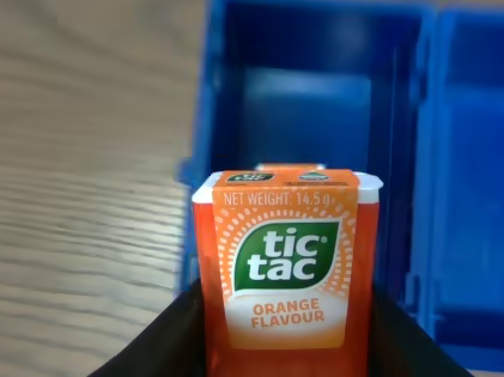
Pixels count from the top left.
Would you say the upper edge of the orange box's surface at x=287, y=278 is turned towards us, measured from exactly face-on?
yep

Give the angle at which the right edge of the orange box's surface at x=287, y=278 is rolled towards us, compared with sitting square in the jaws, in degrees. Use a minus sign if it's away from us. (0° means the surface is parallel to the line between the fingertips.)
-3

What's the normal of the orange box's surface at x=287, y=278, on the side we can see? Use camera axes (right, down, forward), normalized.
x=-0.08, y=0.28, z=-0.96

